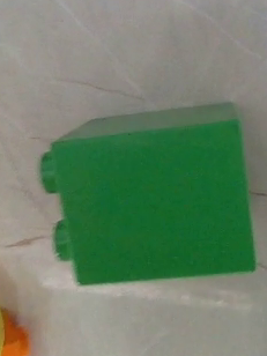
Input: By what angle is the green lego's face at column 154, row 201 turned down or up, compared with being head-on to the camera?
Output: down by 19 degrees
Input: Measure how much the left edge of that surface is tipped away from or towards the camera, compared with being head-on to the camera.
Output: away from the camera by 7 degrees
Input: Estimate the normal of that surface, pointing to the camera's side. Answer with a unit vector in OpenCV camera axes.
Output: x=-0.16, y=0.27, z=-0.95
